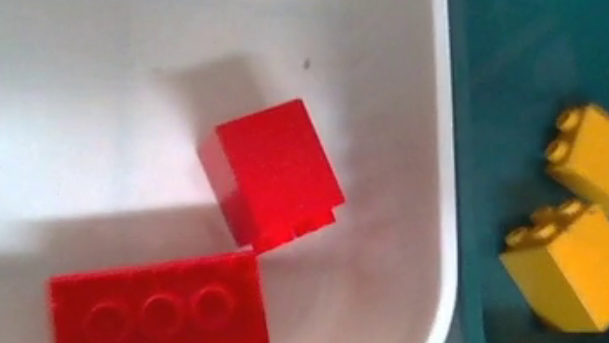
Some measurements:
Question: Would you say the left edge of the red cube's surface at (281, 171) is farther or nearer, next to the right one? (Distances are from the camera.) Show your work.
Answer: Normal (right, down, forward): (0.31, -0.23, -0.92)
Result: nearer

